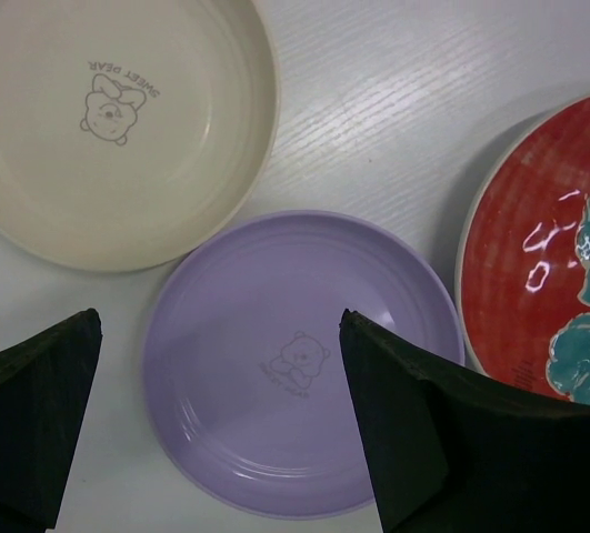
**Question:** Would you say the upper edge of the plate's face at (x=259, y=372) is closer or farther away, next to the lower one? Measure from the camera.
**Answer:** closer

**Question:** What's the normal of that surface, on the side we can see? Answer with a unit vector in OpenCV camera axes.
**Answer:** (0.13, 0.15, -0.98)

